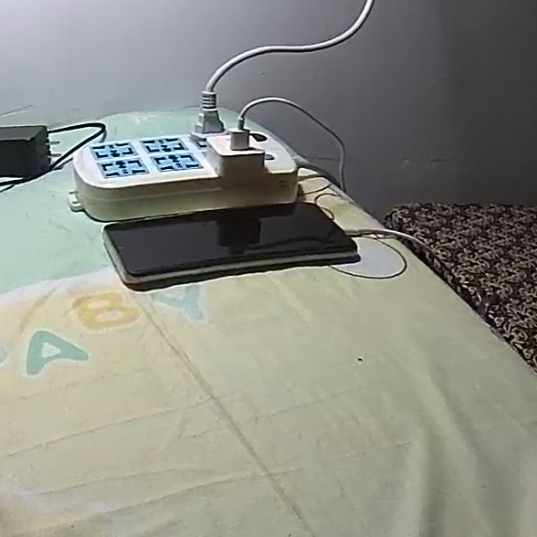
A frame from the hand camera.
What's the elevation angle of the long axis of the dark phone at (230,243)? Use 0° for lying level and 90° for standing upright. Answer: 0°.
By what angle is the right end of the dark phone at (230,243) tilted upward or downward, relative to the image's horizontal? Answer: Up by 8°.
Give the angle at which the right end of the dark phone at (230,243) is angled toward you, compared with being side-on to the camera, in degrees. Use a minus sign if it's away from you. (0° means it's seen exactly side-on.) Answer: -22
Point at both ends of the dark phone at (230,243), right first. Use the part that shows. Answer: (353,229) and (107,263)
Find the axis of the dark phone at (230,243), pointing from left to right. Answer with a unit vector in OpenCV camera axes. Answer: x=0.90, y=-0.15, z=0.41
